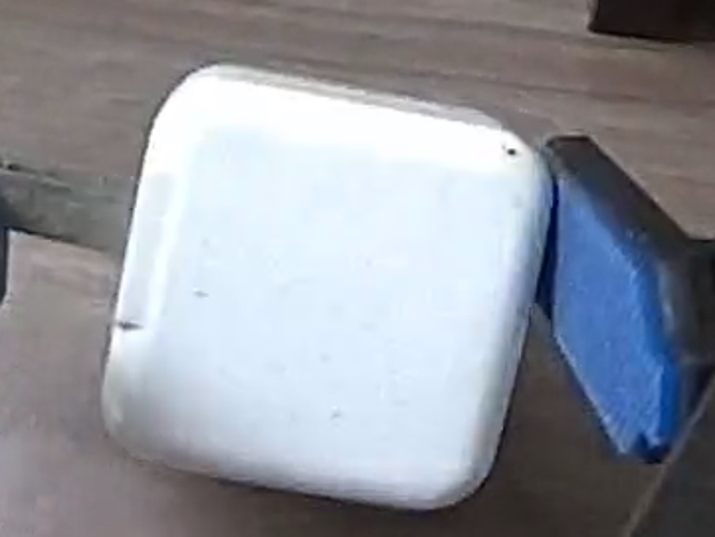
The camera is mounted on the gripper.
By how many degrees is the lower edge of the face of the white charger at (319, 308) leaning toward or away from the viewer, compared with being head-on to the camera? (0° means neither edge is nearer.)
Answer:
9 degrees away
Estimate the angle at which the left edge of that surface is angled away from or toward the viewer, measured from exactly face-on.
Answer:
2 degrees away
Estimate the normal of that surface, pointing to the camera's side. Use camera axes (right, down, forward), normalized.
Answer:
x=-0.01, y=0.13, z=-0.99
